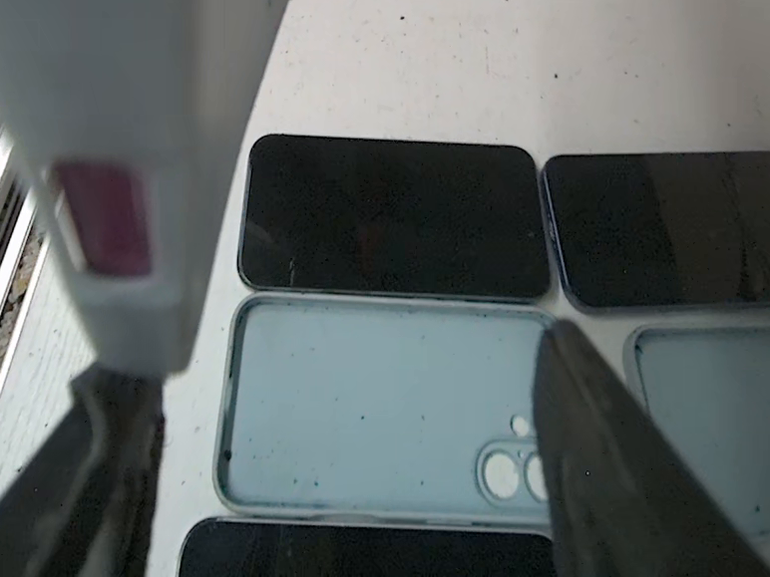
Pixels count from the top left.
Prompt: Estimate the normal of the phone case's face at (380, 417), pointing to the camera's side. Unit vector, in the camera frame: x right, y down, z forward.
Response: x=0.11, y=-0.23, z=-0.97

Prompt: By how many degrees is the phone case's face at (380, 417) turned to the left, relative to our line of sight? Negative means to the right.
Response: -6

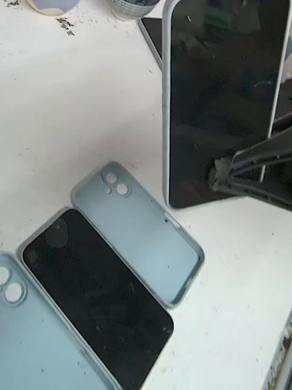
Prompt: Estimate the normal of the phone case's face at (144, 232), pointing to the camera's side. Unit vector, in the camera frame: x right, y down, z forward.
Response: x=0.34, y=-0.48, z=-0.81

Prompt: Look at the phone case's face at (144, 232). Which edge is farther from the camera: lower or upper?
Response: Upper.

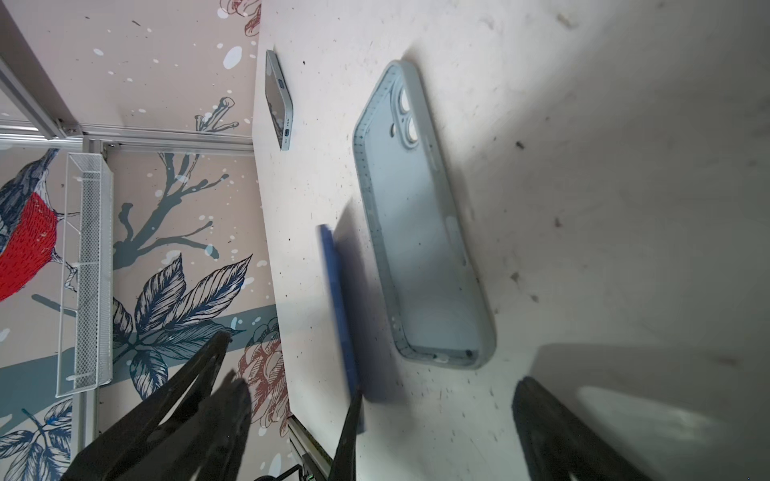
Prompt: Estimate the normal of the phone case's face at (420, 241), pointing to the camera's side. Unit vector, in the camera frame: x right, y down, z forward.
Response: x=-0.85, y=0.10, z=-0.51

